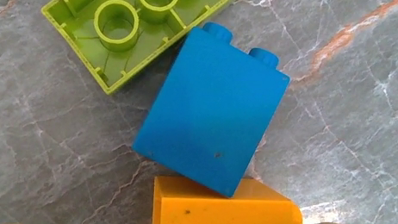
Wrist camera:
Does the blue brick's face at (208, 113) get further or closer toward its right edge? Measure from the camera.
further

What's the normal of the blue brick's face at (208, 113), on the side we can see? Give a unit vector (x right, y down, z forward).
x=0.21, y=0.00, z=-0.98

